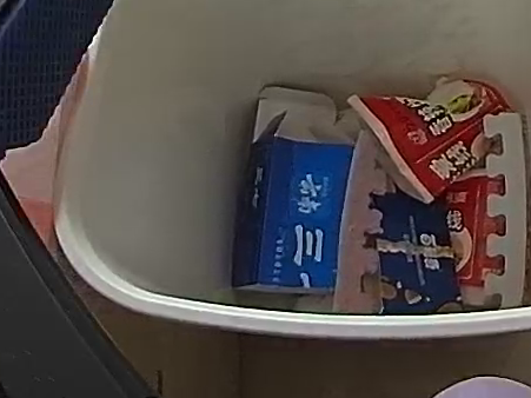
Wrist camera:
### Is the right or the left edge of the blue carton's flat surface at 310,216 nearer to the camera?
the right edge

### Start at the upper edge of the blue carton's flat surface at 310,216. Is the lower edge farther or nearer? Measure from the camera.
nearer

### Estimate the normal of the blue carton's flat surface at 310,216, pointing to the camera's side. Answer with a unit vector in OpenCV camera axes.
[-0.21, -0.23, -0.95]

